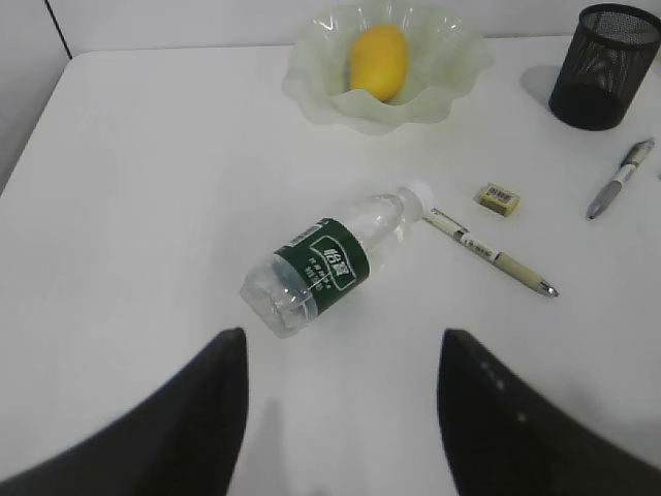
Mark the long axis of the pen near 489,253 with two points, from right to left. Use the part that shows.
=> 557,296 and 427,213
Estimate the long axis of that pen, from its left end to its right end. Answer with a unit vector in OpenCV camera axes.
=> [0.71, 0.55, -0.45]
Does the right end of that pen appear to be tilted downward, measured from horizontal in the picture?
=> yes
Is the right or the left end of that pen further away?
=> left
